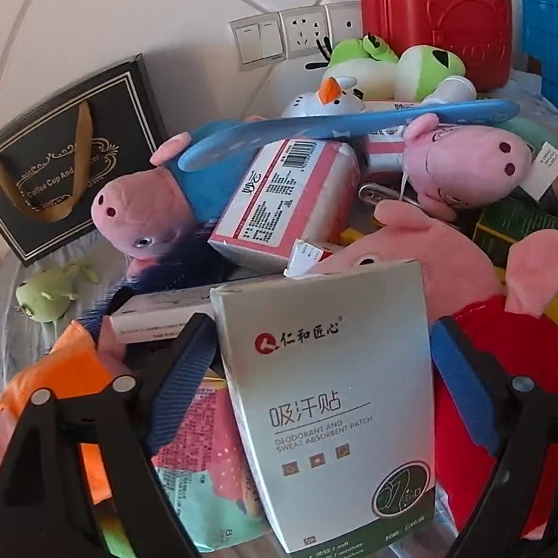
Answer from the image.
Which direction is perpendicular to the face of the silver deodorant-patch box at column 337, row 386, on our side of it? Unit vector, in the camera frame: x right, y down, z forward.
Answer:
x=0.21, y=0.04, z=-0.98
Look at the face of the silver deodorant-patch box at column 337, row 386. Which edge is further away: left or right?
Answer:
right
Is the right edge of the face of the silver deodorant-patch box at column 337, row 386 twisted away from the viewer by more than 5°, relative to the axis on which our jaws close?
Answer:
yes
